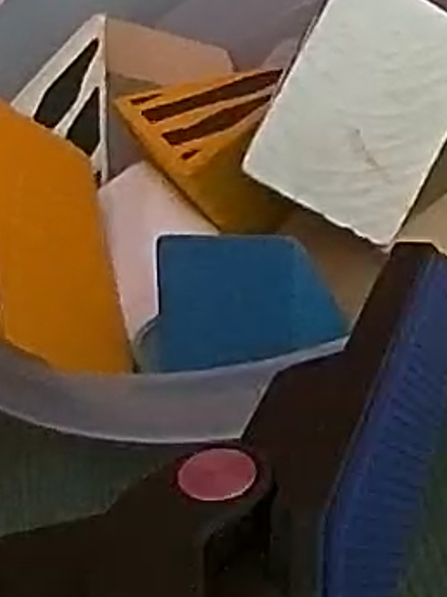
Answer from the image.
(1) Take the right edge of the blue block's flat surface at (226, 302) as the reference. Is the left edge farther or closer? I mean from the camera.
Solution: Farther.
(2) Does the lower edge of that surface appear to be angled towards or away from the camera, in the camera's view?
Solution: Towards.
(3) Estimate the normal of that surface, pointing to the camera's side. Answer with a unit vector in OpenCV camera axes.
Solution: (-0.56, -0.15, -0.82)
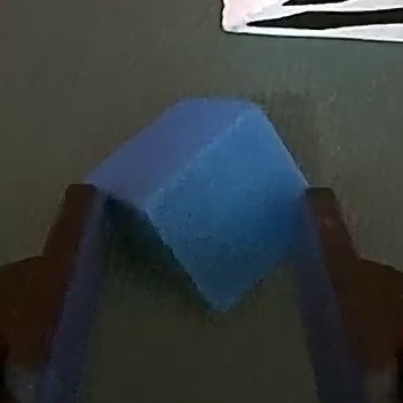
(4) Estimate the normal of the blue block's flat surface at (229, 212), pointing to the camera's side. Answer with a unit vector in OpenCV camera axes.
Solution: (0.50, 0.17, -0.85)
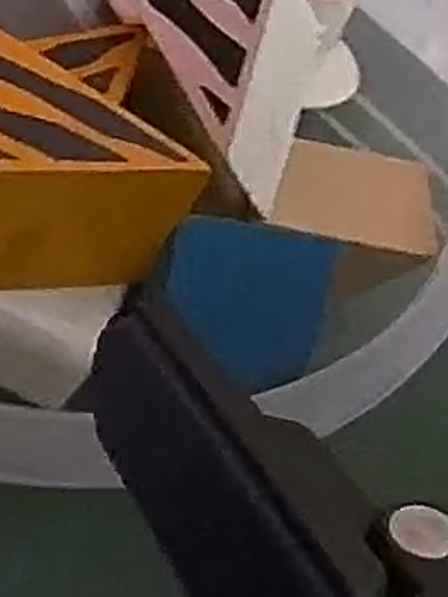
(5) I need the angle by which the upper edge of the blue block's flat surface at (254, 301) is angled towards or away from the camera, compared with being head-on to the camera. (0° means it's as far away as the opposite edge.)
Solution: Away by 4 degrees.
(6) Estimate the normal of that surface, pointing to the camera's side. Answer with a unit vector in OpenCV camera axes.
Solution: (0.50, -0.06, -0.86)
